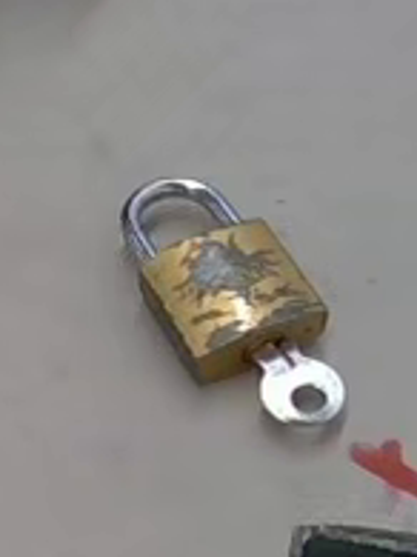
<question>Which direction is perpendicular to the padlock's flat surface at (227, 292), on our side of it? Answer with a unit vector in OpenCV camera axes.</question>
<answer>x=0.05, y=-0.66, z=-0.75</answer>
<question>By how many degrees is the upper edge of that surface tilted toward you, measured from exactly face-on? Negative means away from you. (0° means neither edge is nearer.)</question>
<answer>-41</answer>
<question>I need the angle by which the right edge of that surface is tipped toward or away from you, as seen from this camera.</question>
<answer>5 degrees away.</answer>
